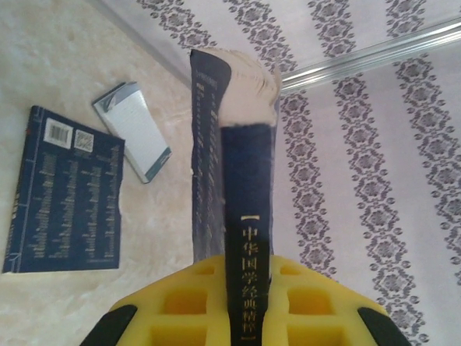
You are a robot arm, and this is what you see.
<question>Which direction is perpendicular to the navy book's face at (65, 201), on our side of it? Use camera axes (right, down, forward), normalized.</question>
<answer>(0.86, -0.20, -0.46)</answer>
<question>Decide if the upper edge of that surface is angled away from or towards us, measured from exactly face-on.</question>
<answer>Away</answer>
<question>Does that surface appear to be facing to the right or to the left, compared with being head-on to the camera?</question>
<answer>Right</answer>
